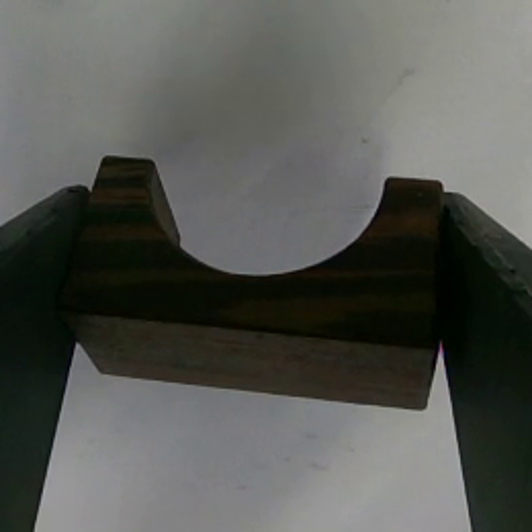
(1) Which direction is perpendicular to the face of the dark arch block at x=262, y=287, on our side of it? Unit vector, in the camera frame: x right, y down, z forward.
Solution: [-0.10, -0.41, -0.91]
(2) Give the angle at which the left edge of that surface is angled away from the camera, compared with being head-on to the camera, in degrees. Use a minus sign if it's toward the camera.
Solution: 6
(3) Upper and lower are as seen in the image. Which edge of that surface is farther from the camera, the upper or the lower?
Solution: upper
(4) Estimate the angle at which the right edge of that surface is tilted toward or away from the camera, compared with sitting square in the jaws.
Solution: 4° toward
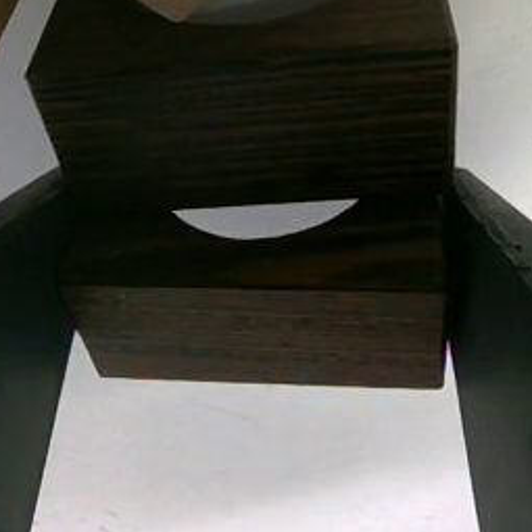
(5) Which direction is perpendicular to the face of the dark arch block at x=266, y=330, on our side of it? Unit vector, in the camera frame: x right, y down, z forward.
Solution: [-0.12, 0.78, -0.62]
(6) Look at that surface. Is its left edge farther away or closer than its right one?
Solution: farther away
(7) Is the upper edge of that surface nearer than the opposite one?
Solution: yes
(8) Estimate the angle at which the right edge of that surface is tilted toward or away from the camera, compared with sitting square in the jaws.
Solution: 5° toward
